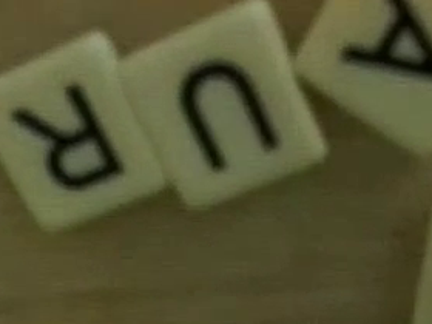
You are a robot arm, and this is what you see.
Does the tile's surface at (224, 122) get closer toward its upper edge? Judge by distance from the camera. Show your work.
Normal (right, down, forward): [-0.20, 0.34, -0.92]
Result: yes

